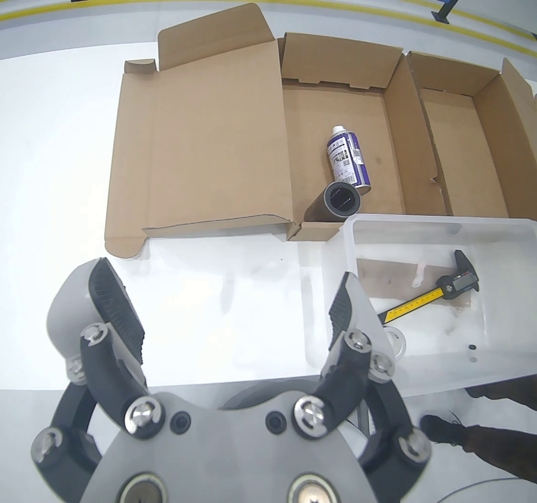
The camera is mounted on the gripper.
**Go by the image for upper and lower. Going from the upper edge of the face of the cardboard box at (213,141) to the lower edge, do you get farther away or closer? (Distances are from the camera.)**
Closer

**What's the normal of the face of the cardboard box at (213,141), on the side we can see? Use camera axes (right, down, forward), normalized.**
x=-0.05, y=-0.22, z=-0.97

